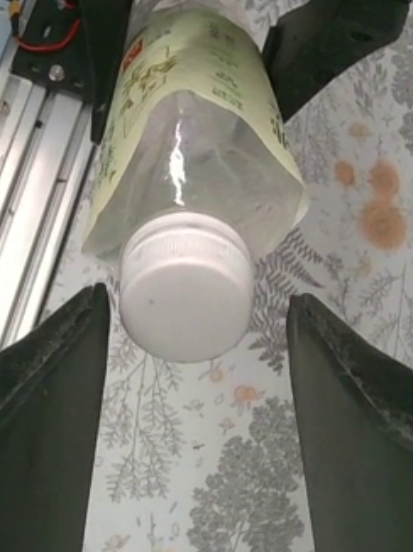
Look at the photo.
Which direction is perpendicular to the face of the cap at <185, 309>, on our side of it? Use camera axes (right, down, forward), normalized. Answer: x=0.08, y=0.57, z=-0.81
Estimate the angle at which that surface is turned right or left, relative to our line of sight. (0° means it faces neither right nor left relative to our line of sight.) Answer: 4 deg right
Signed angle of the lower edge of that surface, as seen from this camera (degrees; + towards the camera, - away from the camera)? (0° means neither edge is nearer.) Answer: -38
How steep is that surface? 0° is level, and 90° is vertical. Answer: 46 deg
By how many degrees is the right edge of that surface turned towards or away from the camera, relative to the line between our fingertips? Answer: 5 deg away
